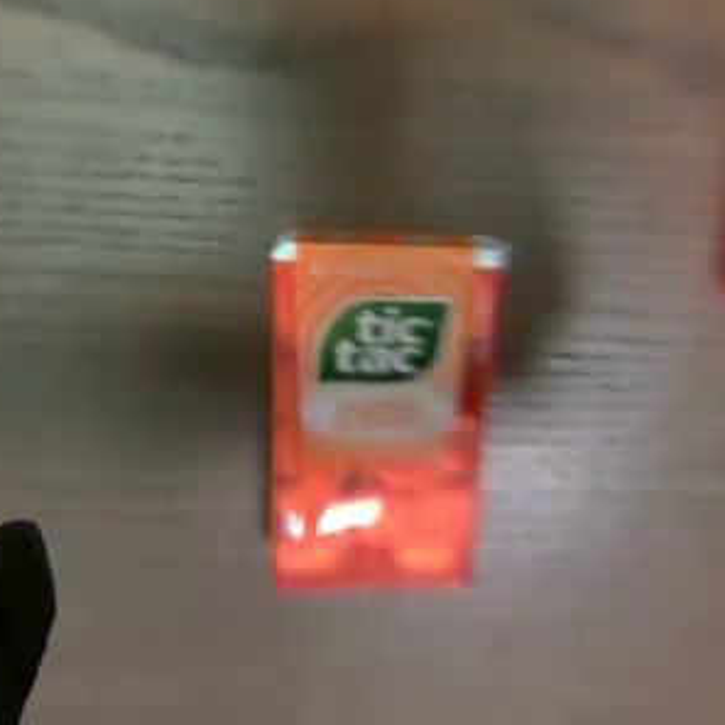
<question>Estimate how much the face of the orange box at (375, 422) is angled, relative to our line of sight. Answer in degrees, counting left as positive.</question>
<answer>-2</answer>
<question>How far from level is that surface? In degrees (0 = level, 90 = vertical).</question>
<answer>6 deg</answer>
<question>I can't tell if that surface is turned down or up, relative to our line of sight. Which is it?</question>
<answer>Down</answer>
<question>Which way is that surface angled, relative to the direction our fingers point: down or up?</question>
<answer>Up</answer>
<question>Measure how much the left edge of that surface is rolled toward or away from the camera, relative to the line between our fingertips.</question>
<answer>Toward by 6 deg</answer>
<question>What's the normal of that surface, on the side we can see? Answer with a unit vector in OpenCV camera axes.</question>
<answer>x=0.02, y=0.38, z=-0.93</answer>
